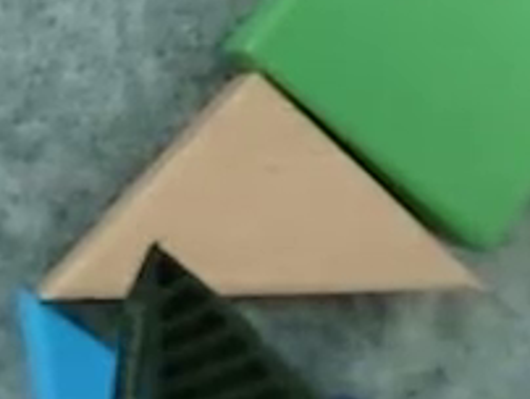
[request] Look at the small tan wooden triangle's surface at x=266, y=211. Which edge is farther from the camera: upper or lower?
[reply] The lower edge
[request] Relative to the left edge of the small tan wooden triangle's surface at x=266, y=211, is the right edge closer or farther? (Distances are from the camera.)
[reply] Farther
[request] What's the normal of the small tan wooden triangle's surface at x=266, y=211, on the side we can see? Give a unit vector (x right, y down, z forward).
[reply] [0.26, 0.14, -0.96]
